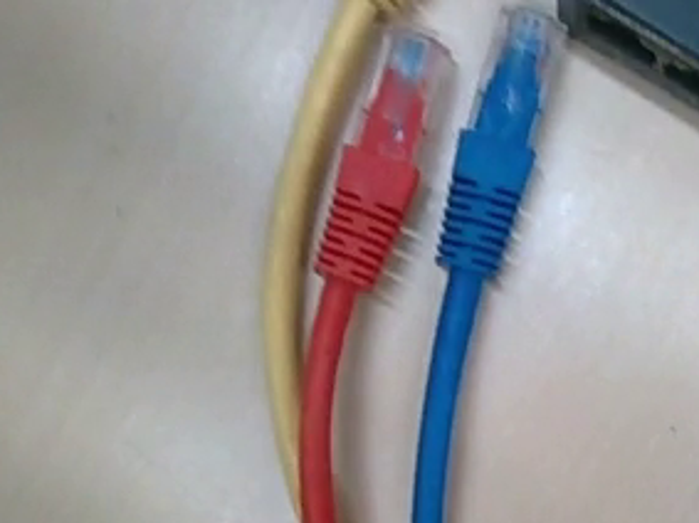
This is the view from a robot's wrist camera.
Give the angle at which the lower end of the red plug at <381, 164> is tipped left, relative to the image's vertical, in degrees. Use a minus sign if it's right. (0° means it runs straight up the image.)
18
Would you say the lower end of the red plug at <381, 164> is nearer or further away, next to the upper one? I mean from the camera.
Nearer.
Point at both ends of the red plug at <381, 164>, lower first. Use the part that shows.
<342, 284> and <423, 34>
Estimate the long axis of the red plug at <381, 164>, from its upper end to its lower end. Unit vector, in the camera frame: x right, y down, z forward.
[-0.33, 0.93, -0.15]
